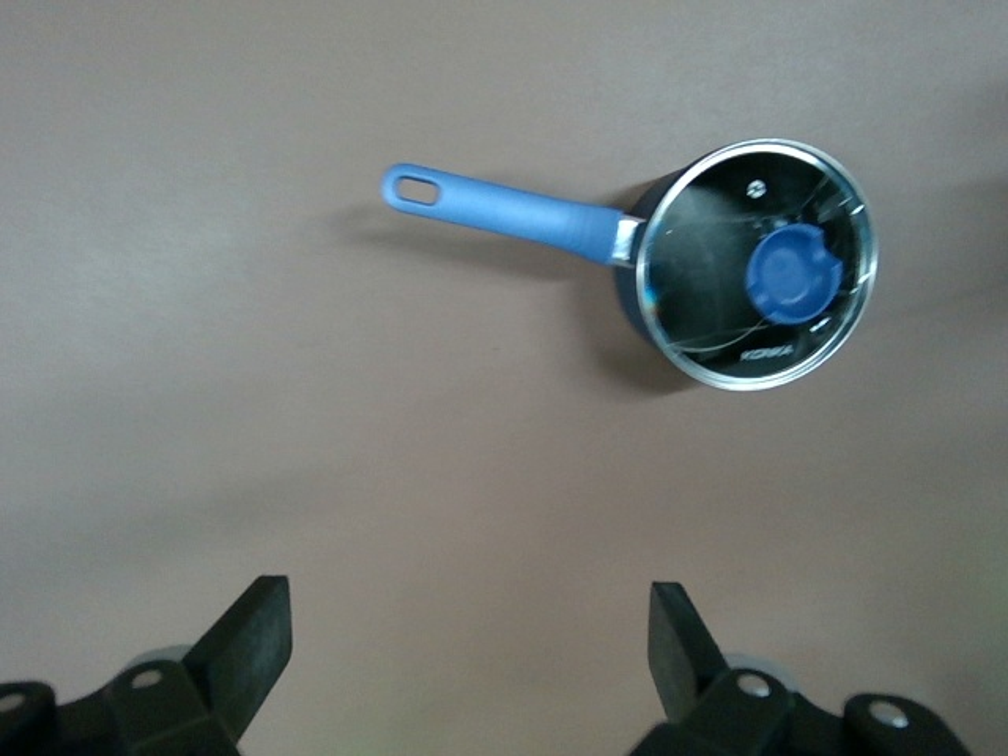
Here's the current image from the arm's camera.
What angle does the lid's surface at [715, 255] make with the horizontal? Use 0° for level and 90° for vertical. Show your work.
Normal (right, down, forward): (-0.08, 0.21, -0.98)
Up: (0.09, 0.21, -0.97)
Result: 9°
